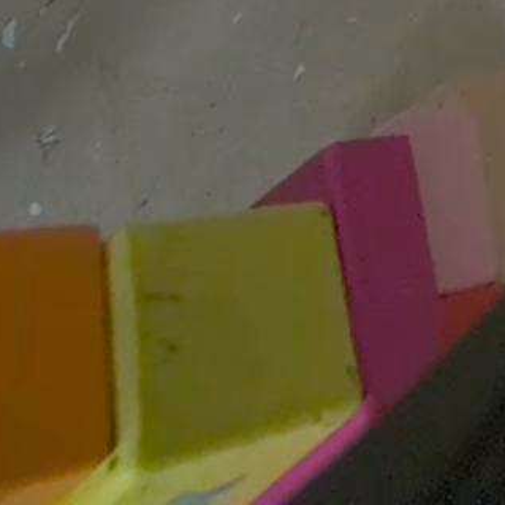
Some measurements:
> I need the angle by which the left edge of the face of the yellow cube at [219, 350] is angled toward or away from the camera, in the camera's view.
toward the camera by 32°
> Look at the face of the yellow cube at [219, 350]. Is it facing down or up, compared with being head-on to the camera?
up
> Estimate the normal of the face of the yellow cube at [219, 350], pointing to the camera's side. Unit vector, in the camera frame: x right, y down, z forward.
x=0.51, y=-0.37, z=-0.78
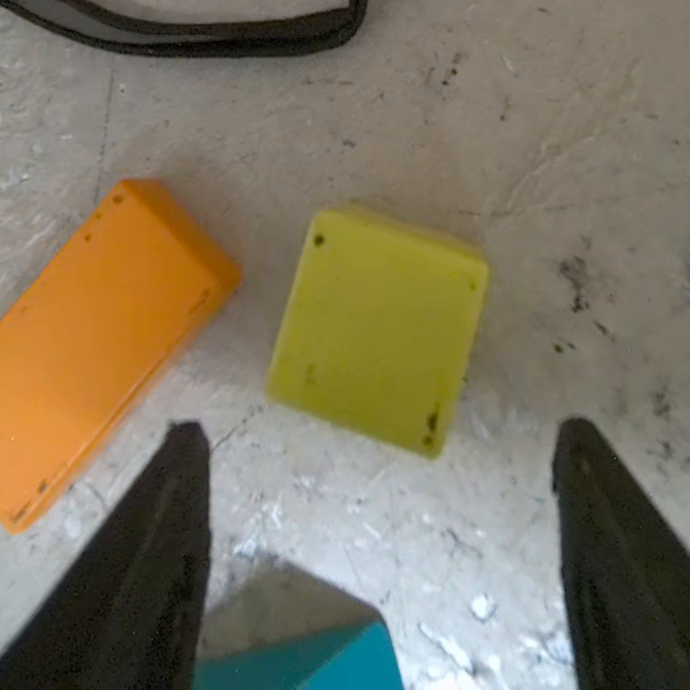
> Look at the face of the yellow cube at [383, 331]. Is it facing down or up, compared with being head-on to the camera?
down
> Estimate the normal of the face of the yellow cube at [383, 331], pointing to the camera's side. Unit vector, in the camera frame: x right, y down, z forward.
x=-0.16, y=0.19, z=-0.97
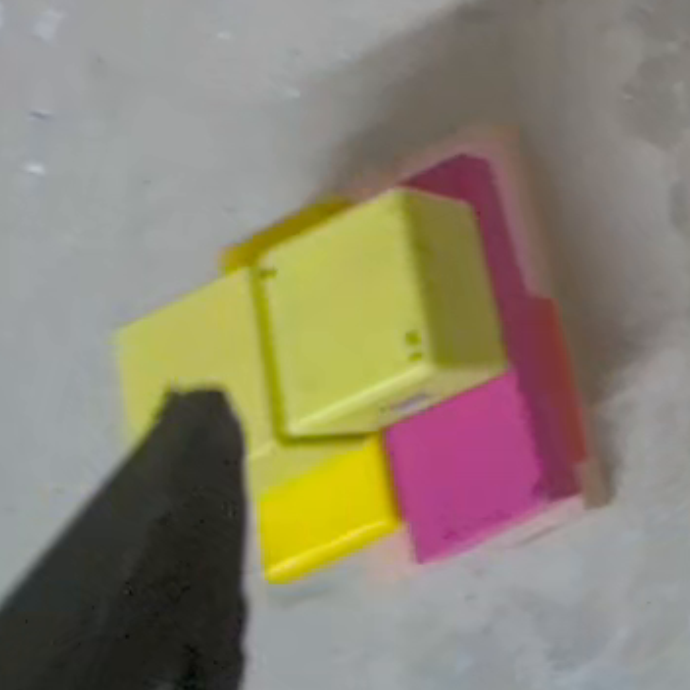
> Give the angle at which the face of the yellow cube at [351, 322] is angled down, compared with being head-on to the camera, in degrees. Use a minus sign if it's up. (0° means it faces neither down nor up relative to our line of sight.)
-3
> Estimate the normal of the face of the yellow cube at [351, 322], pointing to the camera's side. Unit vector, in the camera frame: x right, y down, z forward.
x=-0.53, y=-0.04, z=-0.85
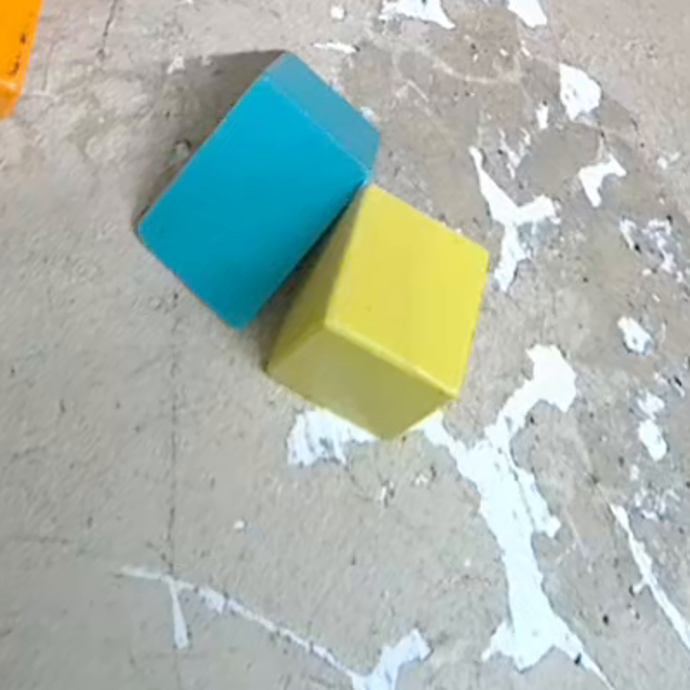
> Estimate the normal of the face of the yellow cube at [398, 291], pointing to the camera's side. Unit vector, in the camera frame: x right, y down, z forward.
x=0.39, y=-0.29, z=-0.87
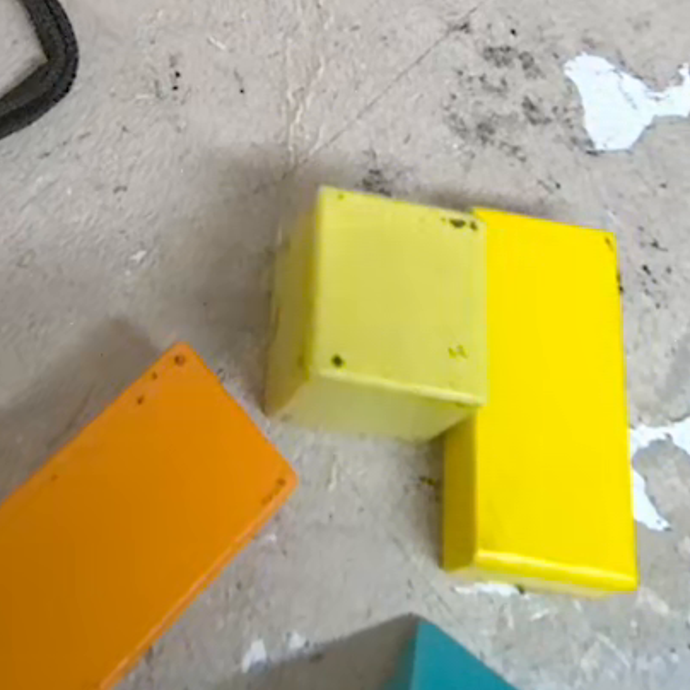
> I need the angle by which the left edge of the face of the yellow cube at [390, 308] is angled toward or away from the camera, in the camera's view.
toward the camera by 20°
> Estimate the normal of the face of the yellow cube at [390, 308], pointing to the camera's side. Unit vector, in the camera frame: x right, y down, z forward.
x=0.30, y=-0.25, z=-0.92
